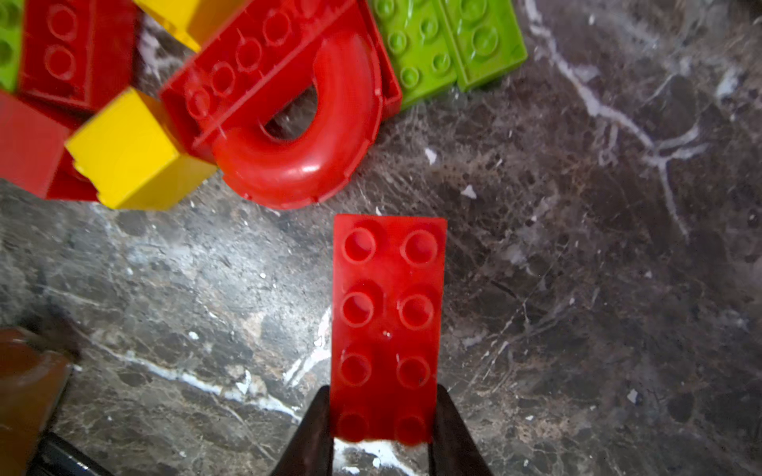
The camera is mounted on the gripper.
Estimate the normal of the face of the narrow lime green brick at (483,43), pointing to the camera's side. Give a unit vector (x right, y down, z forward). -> (-0.06, 0.09, -0.99)
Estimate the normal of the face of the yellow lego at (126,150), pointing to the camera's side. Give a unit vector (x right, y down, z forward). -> (0.02, 0.08, -1.00)
